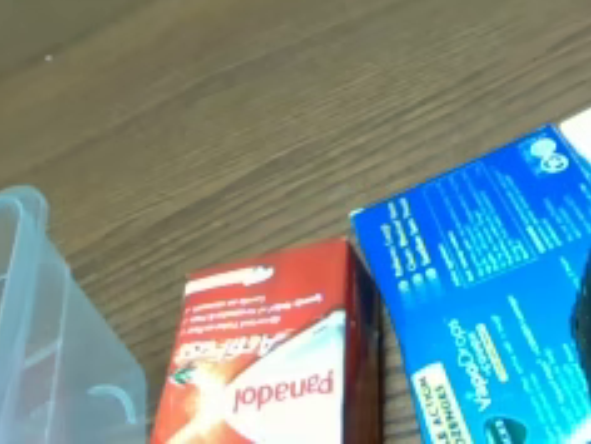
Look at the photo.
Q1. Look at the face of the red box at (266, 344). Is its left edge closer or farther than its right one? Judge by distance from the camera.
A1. Farther

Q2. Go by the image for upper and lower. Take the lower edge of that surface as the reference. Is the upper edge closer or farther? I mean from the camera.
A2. Farther

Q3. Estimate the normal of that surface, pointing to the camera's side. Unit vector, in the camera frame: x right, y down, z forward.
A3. [-0.40, -0.66, -0.64]

